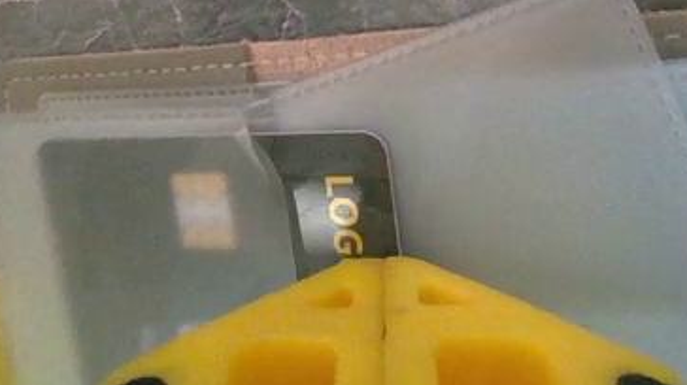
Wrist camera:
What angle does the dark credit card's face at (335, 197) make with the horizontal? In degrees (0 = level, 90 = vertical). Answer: 5 deg.
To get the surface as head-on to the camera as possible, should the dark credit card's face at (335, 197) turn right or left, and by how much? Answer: Turn it 25 deg right.
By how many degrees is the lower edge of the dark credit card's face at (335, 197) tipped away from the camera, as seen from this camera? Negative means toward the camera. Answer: 18
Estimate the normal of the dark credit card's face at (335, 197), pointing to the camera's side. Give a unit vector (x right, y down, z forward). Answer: [-0.40, 0.27, -0.88]
